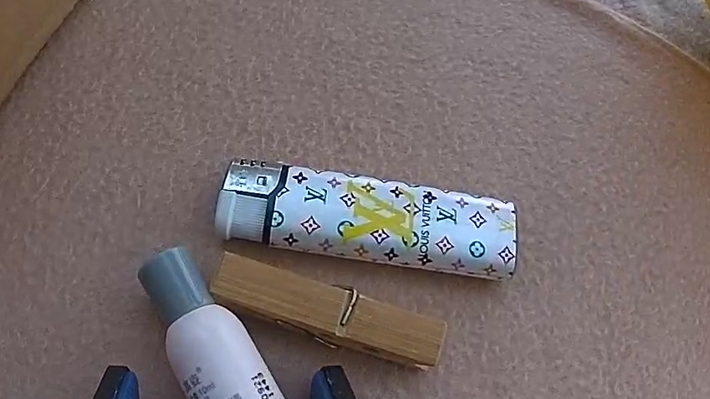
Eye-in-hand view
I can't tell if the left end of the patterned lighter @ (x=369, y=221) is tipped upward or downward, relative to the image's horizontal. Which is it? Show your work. Ends: left (x=218, y=194); right (x=519, y=250)
Result: up
